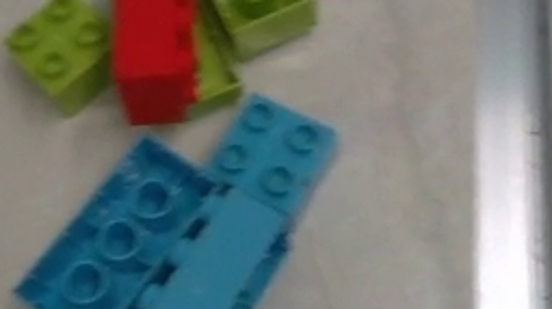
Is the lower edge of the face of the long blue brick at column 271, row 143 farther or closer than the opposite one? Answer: closer
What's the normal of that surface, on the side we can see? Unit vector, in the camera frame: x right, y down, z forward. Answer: [-0.04, -0.39, -0.92]
